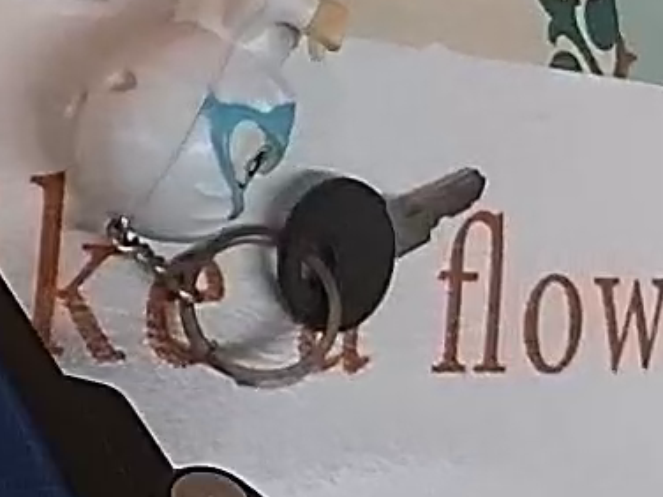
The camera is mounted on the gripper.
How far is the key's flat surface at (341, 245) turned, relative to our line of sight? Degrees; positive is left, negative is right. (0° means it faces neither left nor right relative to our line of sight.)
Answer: -34
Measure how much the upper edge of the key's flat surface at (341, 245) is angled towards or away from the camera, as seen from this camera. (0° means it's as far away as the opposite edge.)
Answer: 2° towards the camera
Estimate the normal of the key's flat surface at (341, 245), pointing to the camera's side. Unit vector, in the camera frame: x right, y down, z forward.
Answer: (0.55, 0.03, -0.83)
